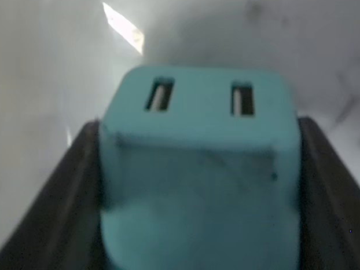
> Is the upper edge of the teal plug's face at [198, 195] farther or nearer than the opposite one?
Nearer
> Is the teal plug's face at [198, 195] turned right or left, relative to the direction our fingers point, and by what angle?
Left by 6 deg
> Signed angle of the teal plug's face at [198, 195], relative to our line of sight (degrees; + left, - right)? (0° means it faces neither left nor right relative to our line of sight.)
5
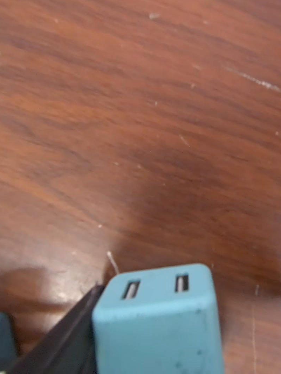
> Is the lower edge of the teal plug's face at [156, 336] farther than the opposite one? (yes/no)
Yes
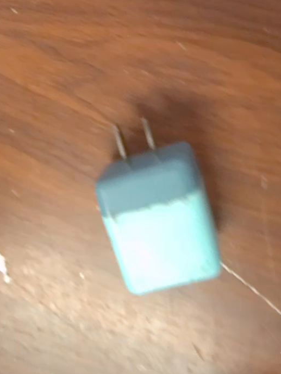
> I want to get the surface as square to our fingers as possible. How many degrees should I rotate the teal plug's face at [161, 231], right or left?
Turn it right by 12 deg
